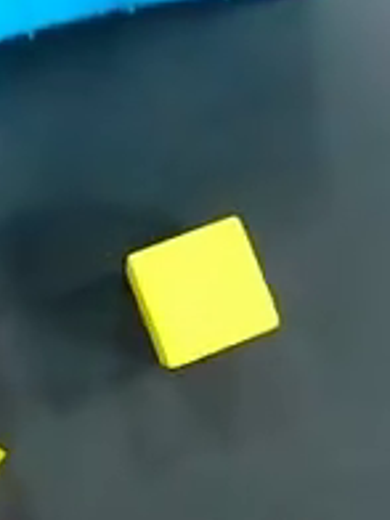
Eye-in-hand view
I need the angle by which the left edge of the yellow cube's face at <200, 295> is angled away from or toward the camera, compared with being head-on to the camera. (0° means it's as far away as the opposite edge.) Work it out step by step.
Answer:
Normal (right, down, forward): (0.13, -0.17, -0.98)
Result: 8° toward the camera
